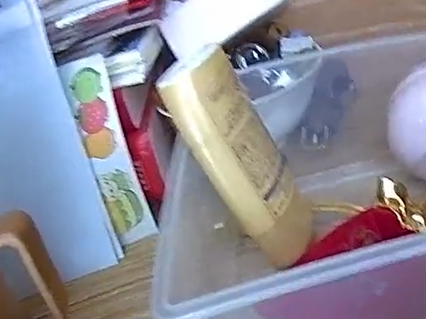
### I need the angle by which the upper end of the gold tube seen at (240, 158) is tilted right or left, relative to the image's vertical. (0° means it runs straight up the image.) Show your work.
Ends: upper (185, 57); lower (302, 257)
Result: Left by 30°.

